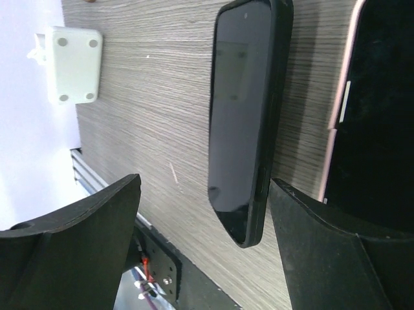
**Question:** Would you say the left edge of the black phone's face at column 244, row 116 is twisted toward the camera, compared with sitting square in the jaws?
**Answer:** no

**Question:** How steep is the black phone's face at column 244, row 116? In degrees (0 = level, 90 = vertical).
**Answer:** 15°

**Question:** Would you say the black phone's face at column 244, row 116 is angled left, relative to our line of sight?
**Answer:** yes

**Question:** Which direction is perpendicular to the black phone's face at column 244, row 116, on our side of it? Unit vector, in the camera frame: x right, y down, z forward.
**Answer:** [-0.89, 0.11, -0.45]

